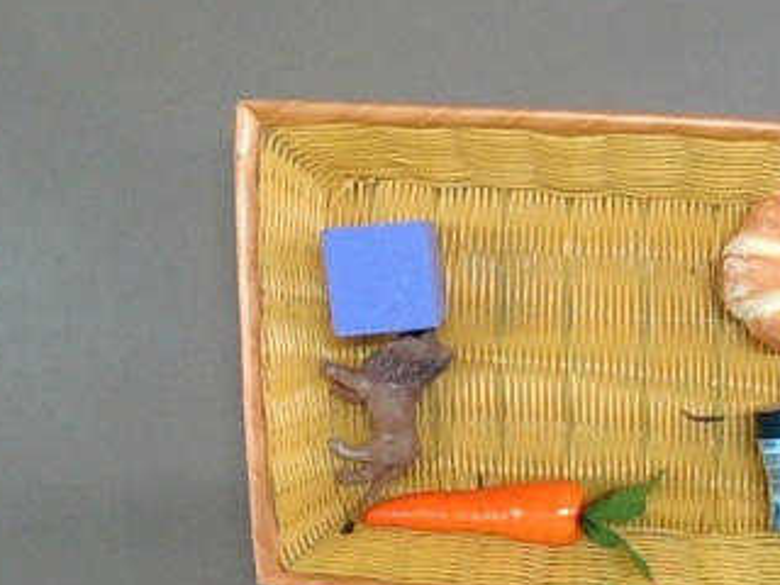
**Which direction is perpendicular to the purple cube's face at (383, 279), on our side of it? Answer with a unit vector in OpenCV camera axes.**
(-0.17, -0.02, -0.99)

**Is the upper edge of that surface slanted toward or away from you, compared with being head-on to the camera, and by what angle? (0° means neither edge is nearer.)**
Away from me by 2 degrees

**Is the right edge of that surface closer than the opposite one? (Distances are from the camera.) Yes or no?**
Yes

